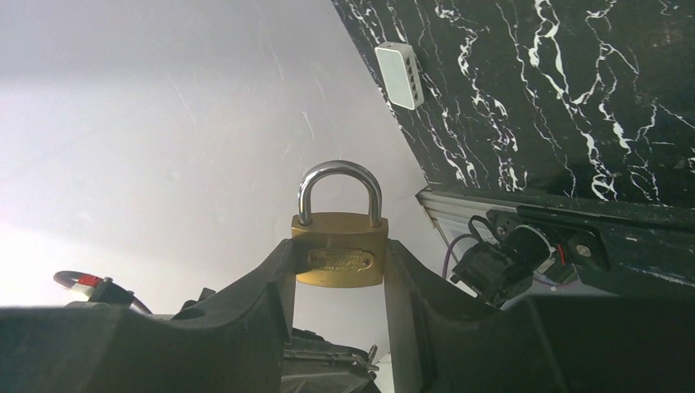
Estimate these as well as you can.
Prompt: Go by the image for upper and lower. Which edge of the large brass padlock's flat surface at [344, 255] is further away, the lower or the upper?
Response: The lower edge.

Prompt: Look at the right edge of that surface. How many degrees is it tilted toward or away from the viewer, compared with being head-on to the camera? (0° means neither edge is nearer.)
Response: Toward the viewer by 1°.

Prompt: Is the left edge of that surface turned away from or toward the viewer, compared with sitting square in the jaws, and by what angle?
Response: Away from the viewer by 2°.

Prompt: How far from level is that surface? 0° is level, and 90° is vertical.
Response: 63°.

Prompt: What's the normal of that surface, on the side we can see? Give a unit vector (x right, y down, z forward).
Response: x=-0.01, y=0.41, z=-0.91

